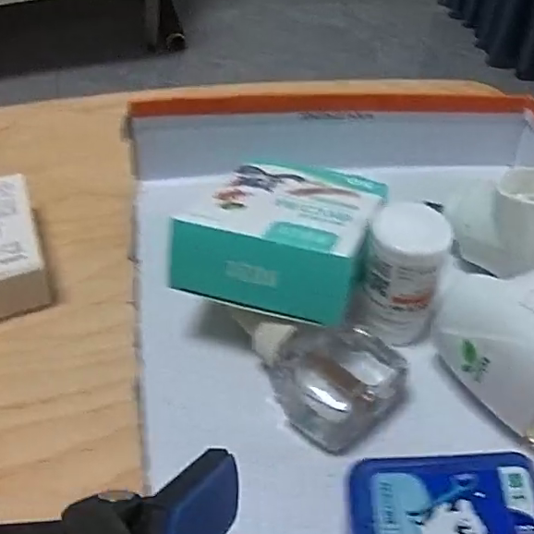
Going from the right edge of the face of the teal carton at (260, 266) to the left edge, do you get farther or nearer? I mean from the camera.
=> farther
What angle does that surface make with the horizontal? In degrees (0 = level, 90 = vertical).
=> 69°
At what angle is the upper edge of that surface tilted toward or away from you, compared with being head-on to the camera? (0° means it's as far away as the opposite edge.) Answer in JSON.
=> {"direction": "toward", "degrees": 20}
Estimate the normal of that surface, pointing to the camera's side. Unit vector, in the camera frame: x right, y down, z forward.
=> x=-0.28, y=0.33, z=-0.90
